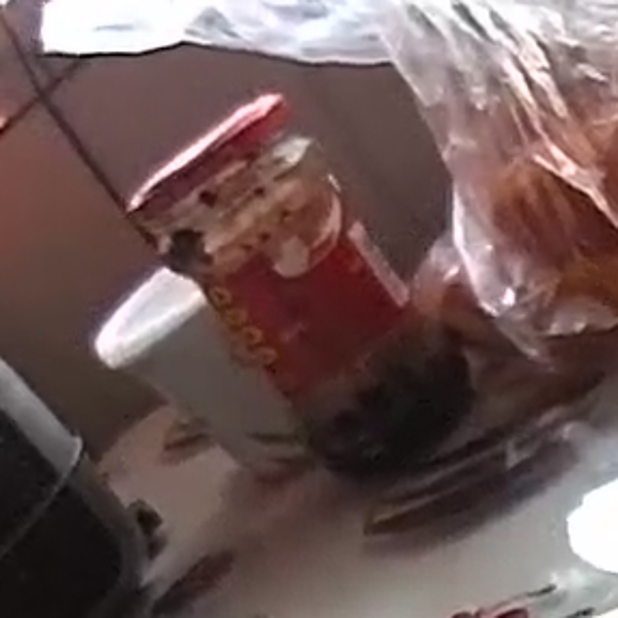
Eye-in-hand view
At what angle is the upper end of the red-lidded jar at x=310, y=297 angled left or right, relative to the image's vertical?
33° left
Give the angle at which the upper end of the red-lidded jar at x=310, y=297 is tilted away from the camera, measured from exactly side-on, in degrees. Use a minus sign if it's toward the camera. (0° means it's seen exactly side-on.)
-13
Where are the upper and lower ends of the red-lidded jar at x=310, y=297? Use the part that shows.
x=204, y=134 and x=419, y=460
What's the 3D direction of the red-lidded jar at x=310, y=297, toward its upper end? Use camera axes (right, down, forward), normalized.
[-0.55, -0.81, -0.22]
